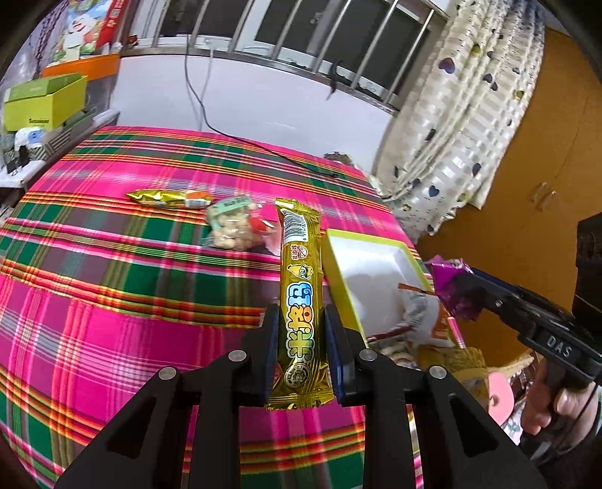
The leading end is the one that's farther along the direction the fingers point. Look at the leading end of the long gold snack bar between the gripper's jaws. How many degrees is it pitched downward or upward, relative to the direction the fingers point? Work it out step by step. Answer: Ends: upper (x=300, y=198); lower (x=301, y=409)
Axis, lower to upper (right, down, forward): [-0.01, -0.81, 0.58]
Fingers: [-0.02, -0.23, 0.97]
Result: 41 degrees upward
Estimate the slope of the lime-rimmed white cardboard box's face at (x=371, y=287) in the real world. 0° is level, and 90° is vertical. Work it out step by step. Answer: Normal (right, down, forward): [0.35, -0.69, -0.63]
Up: [0.34, -0.69, -0.63]
Result: 1 degree
